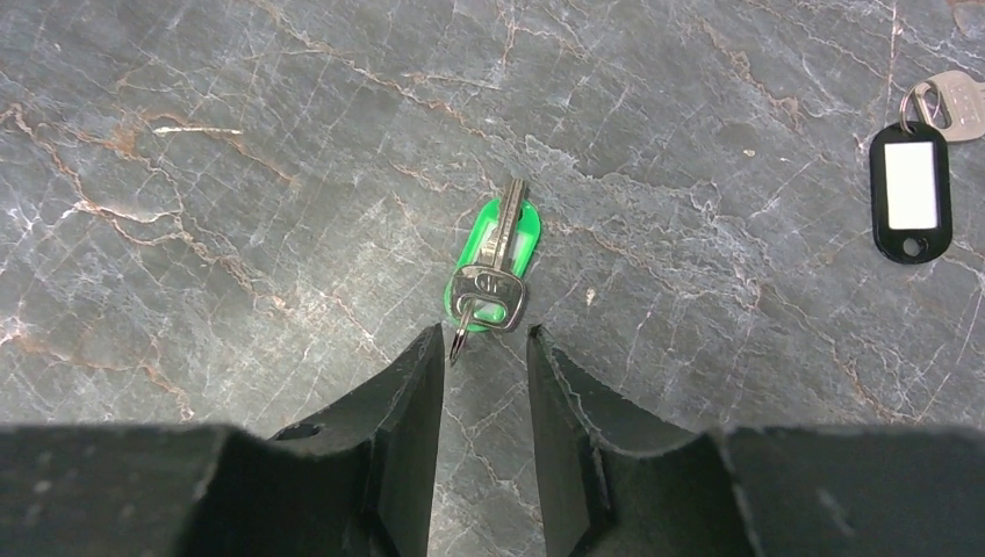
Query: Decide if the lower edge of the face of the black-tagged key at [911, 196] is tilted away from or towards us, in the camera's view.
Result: towards
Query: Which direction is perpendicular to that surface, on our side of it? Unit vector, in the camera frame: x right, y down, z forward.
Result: x=-0.10, y=-0.09, z=-0.99
